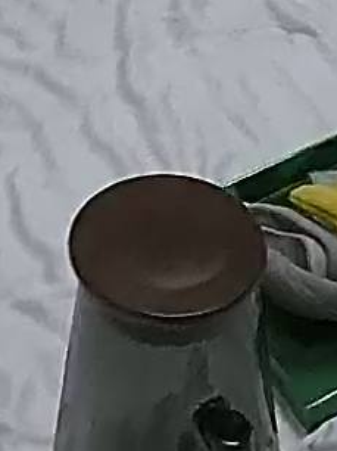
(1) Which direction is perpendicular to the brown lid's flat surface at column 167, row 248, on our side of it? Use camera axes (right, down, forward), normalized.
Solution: [0.02, -0.64, -0.77]
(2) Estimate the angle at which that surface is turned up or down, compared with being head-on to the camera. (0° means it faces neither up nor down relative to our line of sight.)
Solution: up by 38°
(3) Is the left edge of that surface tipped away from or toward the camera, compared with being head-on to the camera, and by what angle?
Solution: toward by 2°
